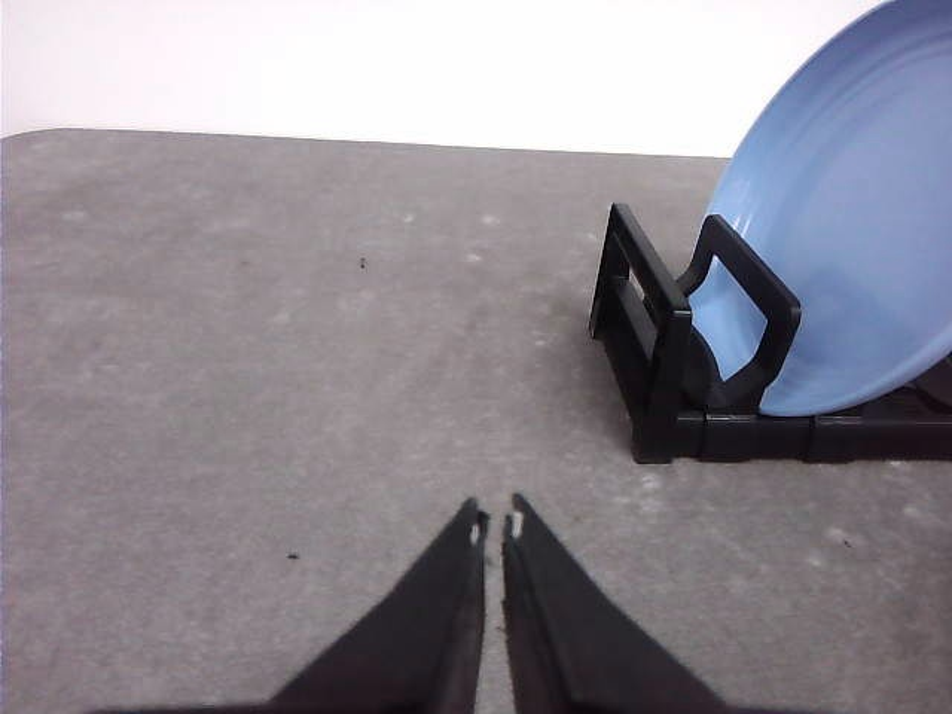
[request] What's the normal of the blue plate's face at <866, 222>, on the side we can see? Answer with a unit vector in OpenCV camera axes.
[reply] [-0.94, -0.24, -0.23]
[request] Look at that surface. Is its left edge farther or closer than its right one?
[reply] Farther.
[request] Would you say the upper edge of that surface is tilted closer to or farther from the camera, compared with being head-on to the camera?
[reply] Farther from the camera.
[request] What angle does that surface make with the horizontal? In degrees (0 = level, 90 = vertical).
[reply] 74 degrees.
